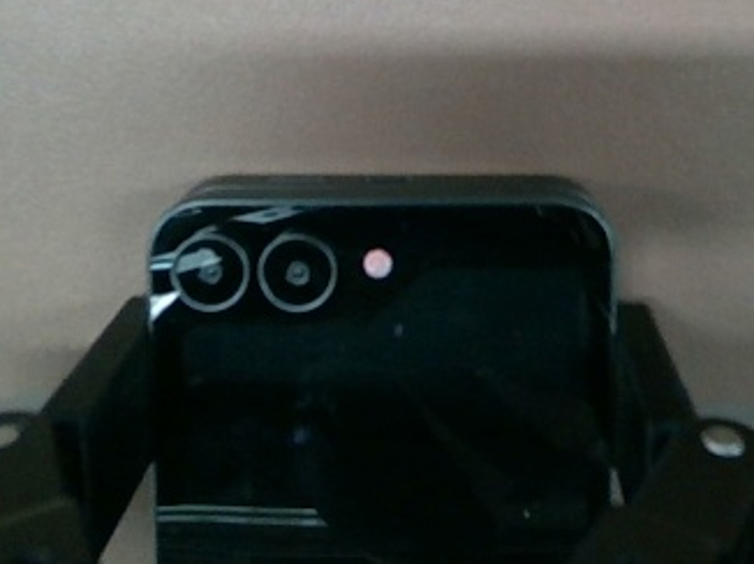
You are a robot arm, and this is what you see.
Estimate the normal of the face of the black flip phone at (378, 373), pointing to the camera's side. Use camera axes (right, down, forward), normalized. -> x=-0.08, y=0.29, z=-0.95
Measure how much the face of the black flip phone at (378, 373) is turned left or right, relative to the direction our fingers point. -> 0 degrees
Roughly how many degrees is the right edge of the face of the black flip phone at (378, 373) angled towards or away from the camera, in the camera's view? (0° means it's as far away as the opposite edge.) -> 5 degrees towards
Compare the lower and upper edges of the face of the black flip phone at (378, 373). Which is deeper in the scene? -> Lower
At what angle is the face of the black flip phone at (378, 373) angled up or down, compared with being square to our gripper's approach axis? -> 6 degrees up
